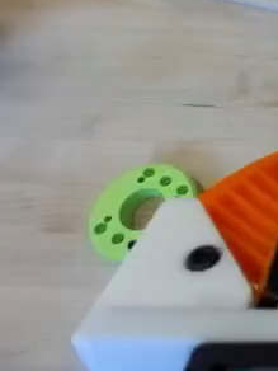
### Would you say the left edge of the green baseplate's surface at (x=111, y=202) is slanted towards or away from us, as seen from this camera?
away

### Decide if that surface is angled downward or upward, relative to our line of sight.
up

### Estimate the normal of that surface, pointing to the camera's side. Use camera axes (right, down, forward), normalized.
x=-0.45, y=-0.41, z=-0.79

